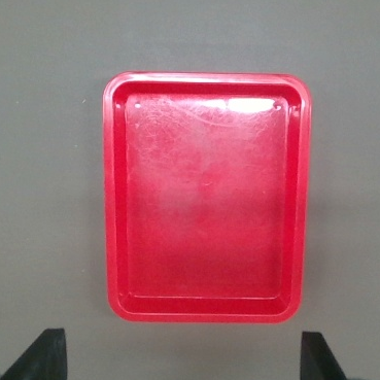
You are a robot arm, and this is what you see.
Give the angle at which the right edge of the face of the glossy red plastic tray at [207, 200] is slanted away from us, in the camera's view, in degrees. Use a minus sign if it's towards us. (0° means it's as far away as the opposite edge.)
-1
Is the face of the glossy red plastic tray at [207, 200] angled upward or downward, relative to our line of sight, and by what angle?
down by 10°
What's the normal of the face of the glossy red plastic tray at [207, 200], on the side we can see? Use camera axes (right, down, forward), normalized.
x=-0.05, y=0.15, z=-0.99
